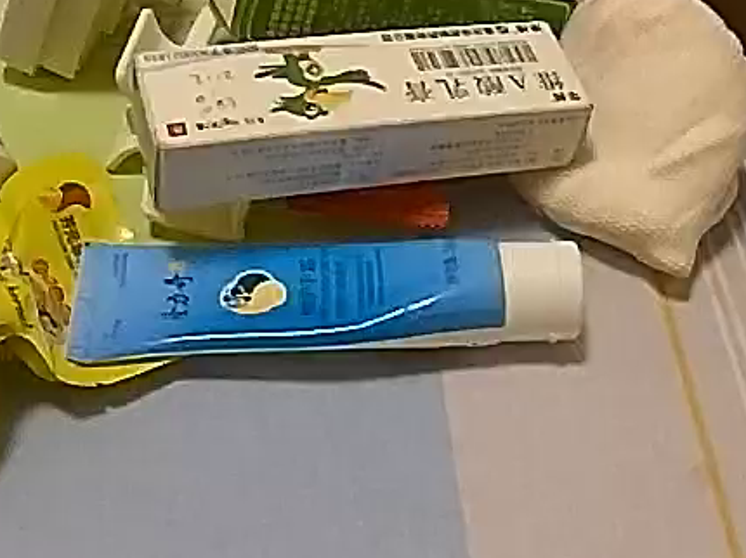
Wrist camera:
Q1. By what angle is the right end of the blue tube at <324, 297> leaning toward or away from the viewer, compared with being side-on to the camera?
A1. Toward by 7 degrees.

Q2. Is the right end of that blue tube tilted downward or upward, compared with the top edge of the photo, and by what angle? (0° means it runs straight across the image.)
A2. Up by 2 degrees.

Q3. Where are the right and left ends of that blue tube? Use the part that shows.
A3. <582, 286> and <66, 308>

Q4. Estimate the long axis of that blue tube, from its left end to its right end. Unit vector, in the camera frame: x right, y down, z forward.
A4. x=1.00, y=-0.04, z=-0.08

